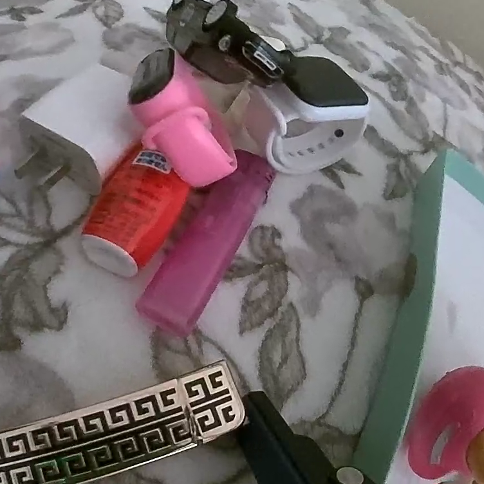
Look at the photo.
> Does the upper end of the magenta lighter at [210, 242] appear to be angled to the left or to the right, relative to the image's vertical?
To the right.
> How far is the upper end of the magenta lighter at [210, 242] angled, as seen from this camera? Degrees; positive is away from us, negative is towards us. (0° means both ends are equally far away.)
33
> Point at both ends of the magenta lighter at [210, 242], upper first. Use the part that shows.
[263, 159] and [154, 324]
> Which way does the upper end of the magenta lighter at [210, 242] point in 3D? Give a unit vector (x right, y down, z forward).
(0.44, -0.71, 0.55)
